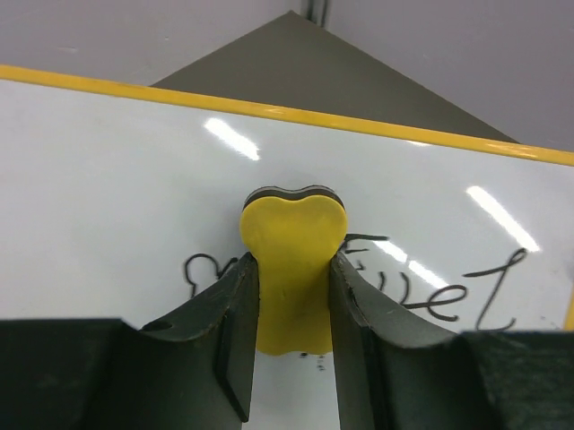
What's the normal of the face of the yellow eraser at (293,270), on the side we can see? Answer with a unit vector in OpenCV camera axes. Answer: (0.01, 0.31, -0.95)
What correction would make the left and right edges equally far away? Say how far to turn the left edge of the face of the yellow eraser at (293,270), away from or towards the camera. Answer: Turn it away from the camera by 2 deg
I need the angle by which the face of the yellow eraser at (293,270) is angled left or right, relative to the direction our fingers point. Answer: Right by 3 deg
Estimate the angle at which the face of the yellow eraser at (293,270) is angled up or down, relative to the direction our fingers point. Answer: Up by 32 deg
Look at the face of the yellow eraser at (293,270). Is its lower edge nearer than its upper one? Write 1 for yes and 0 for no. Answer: 0
